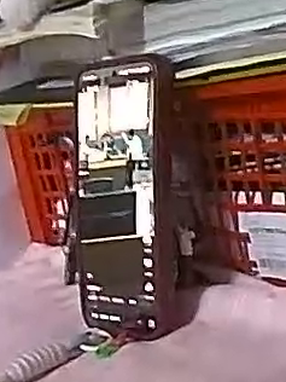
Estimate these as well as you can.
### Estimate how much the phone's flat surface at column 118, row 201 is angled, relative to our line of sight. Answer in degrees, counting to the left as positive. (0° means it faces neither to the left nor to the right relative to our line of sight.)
50

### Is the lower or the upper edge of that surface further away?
the lower edge

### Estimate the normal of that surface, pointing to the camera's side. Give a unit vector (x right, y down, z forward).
(-0.75, 0.10, -0.65)

